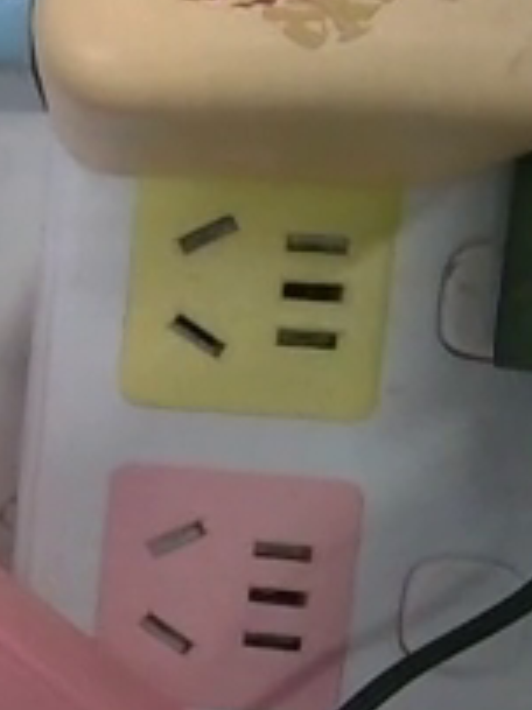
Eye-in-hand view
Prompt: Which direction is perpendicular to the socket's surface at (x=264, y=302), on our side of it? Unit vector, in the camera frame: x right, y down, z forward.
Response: [0.09, 0.04, -0.99]

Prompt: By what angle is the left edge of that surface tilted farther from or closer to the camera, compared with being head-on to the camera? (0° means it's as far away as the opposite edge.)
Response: 5° closer to the camera.

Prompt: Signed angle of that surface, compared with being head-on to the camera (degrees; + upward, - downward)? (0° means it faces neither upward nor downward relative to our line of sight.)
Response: 0

